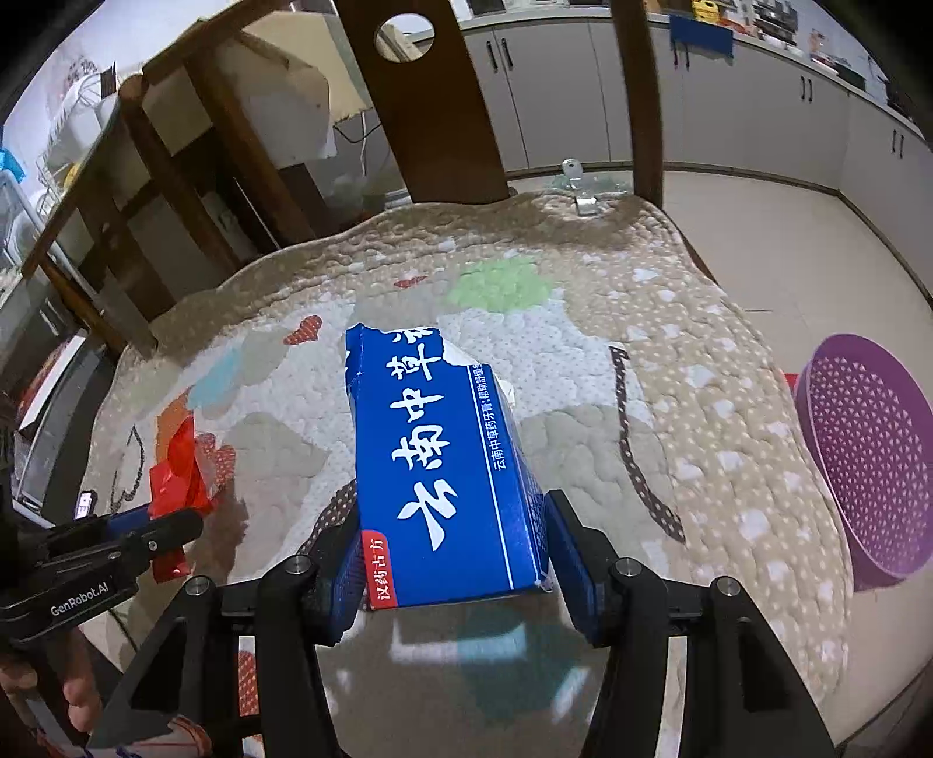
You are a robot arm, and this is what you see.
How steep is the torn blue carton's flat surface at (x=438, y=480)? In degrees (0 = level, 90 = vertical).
7°
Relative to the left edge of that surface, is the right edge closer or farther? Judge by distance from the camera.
closer
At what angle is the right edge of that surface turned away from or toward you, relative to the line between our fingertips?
toward me by 9°
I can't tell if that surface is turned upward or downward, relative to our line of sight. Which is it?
upward
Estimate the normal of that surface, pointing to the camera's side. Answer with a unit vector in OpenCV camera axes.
x=-0.14, y=-0.63, z=-0.77
